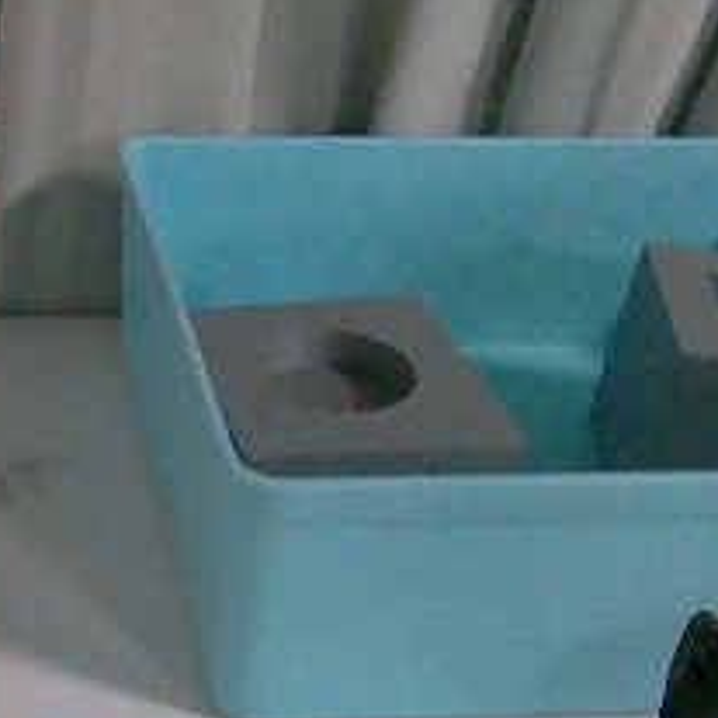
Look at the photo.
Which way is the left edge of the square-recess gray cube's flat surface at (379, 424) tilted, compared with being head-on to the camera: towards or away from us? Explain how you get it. Normal (right, down, forward): [0.13, -0.84, -0.53]
Result: Towards.
